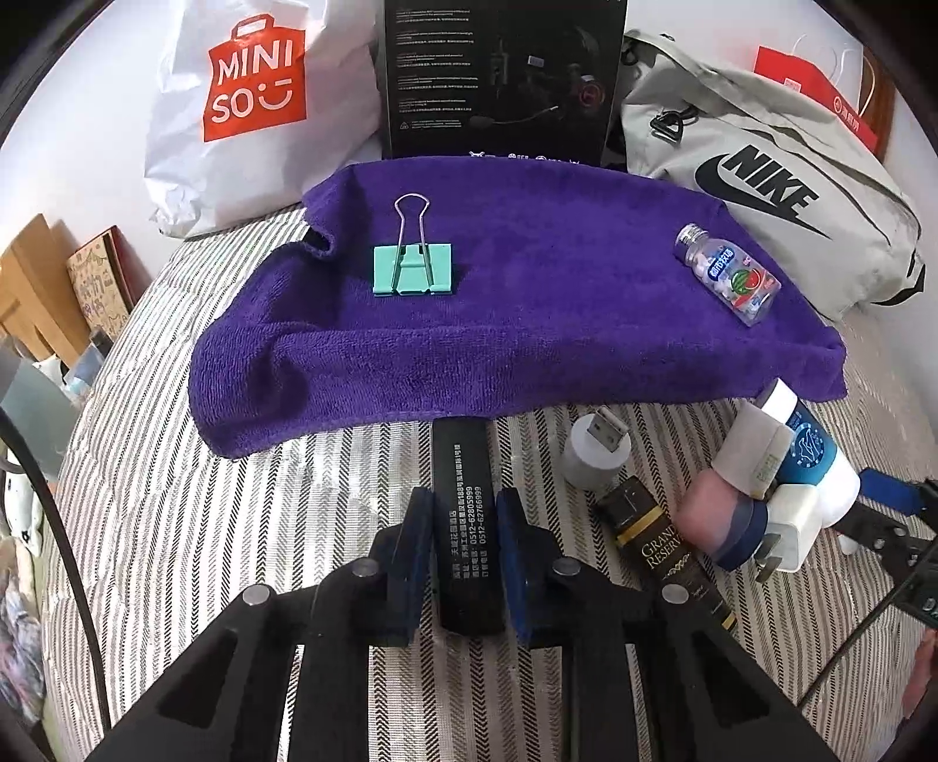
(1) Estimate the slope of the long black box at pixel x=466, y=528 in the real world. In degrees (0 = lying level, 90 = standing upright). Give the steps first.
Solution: Ends: upper x=459, y=417; lower x=473, y=637
Axis, lower to upper (right, down, forward): x=-0.06, y=-0.79, z=0.61
Up: x=0.01, y=-0.59, z=-0.80
Result: 1°
